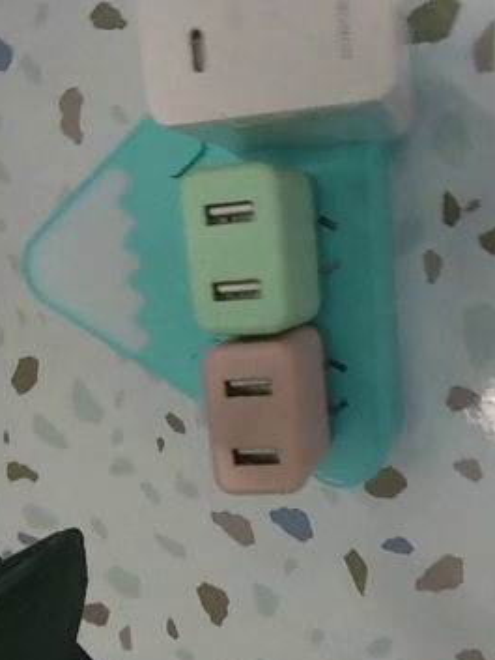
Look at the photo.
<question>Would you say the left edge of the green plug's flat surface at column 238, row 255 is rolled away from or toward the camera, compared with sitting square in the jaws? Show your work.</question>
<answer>Normal (right, down, forward): x=-0.30, y=0.11, z=-0.95
Line between the fingertips: x=1.00, y=-0.01, z=-0.08
Result: Away</answer>
